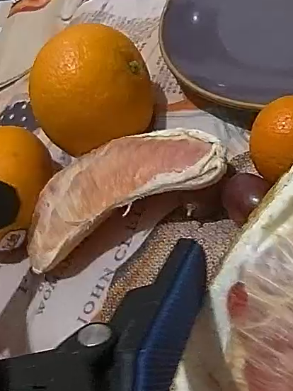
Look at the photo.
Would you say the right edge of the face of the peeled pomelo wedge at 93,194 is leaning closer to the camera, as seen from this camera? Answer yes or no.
Yes
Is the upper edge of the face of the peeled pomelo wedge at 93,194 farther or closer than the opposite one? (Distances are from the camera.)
Farther
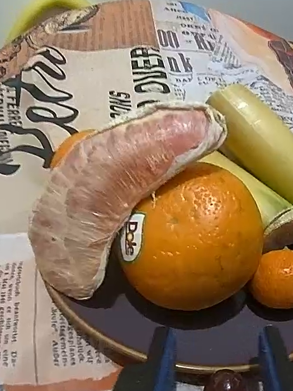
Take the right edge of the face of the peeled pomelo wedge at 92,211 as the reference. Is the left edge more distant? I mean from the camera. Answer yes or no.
Yes
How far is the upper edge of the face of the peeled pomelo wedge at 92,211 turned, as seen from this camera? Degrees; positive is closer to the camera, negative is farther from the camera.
7
